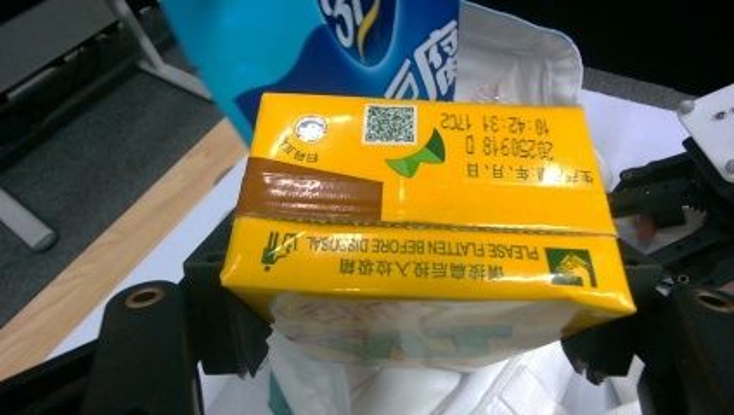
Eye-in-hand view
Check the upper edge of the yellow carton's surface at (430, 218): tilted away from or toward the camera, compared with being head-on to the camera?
away
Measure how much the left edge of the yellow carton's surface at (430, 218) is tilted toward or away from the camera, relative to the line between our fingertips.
away by 1°
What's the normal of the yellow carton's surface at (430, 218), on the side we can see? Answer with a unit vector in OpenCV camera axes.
x=-0.02, y=-0.41, z=-0.91
